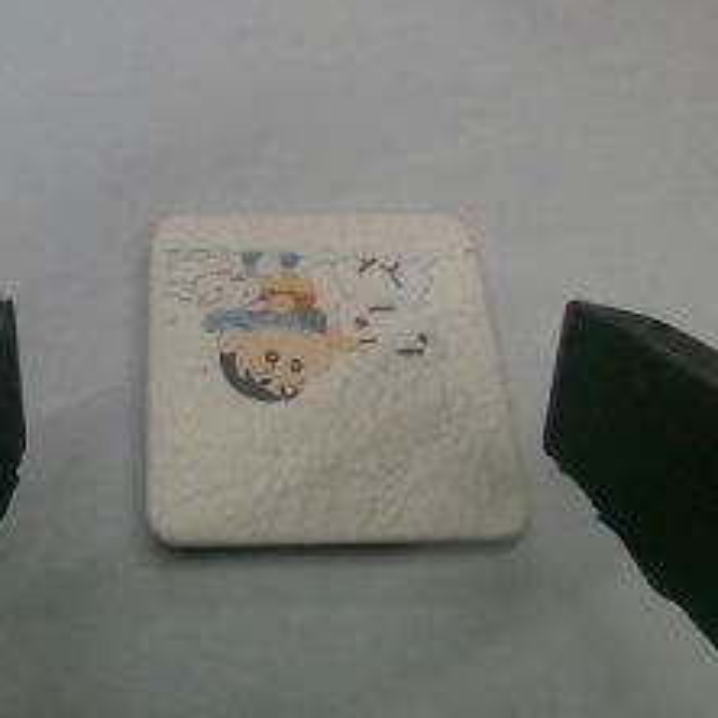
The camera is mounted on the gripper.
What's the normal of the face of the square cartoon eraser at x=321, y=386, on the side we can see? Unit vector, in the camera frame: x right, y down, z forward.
[0.19, -0.42, -0.89]
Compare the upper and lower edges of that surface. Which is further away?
upper
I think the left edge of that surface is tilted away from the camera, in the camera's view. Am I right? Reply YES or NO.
NO
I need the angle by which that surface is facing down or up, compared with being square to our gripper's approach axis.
up by 45 degrees
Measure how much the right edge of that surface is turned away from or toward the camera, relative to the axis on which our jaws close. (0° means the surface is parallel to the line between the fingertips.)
away by 1 degree
